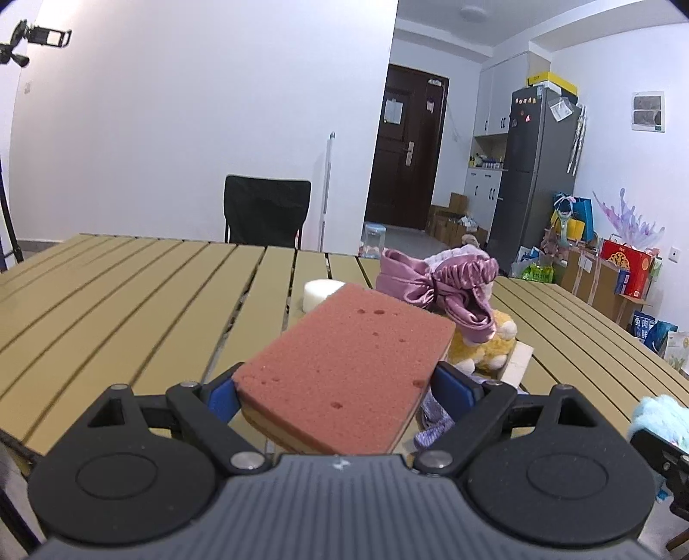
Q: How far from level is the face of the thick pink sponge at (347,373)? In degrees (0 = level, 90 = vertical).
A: 11 deg
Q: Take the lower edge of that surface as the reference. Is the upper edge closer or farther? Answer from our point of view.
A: farther
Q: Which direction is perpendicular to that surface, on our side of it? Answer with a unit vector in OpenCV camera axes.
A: (0.04, -0.87, -0.50)
